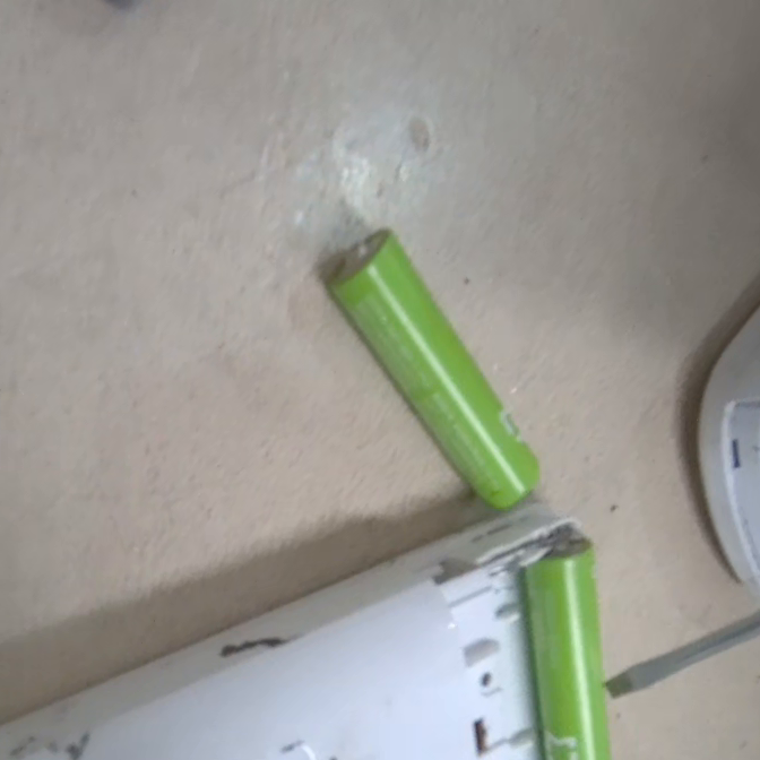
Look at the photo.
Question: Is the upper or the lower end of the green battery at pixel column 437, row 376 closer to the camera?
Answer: The upper end

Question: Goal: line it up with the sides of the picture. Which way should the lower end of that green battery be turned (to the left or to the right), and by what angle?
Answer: Turn it to the left by 33 deg

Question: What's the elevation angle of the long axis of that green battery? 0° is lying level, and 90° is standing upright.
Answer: 2 deg

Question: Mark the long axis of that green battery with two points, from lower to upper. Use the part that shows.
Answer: column 518, row 501 and column 351, row 246

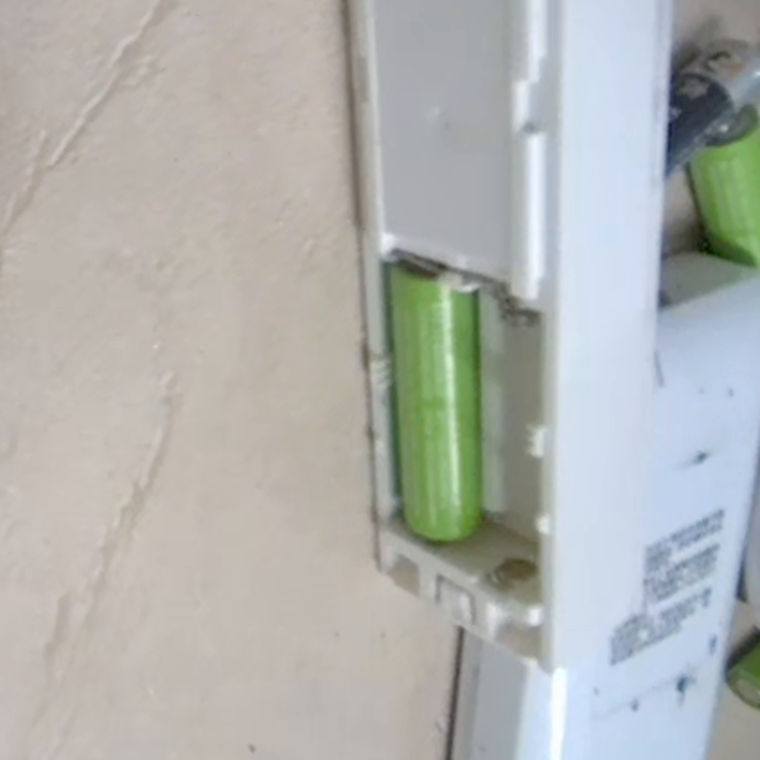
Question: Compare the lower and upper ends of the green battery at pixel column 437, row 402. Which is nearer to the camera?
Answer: The upper end

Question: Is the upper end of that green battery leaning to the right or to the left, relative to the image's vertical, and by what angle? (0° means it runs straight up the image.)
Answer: To the left by 2 deg

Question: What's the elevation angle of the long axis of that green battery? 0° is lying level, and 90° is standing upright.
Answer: 2 deg

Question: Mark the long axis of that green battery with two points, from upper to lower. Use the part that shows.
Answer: column 432, row 262 and column 442, row 543

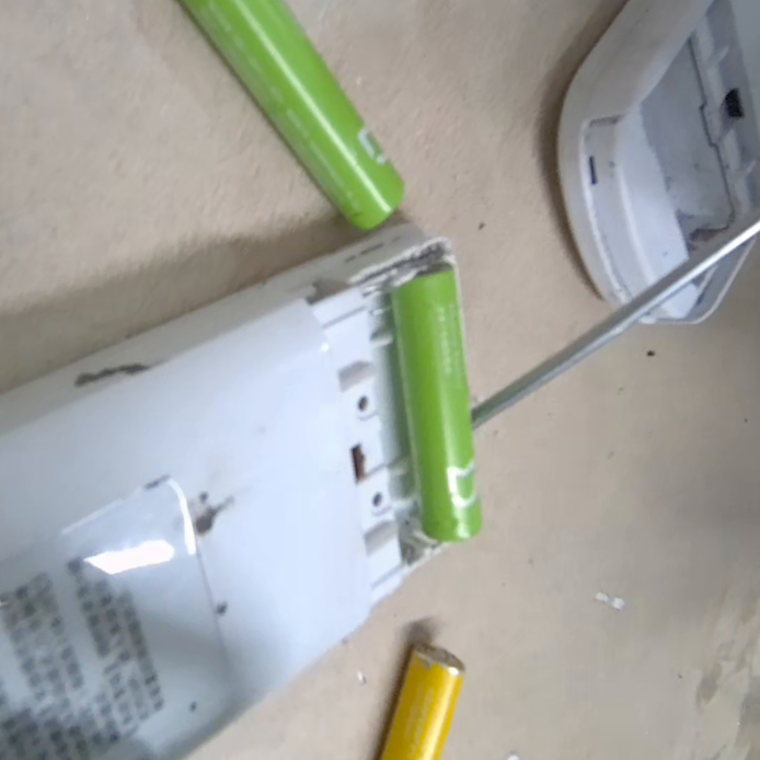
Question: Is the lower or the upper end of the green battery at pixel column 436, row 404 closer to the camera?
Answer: The upper end

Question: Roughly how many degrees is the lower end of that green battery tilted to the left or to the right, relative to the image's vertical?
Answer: To the right by 7 deg

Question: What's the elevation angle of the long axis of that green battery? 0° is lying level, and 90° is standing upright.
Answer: 3 deg

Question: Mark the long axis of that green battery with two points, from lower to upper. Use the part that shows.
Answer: column 454, row 542 and column 419, row 269

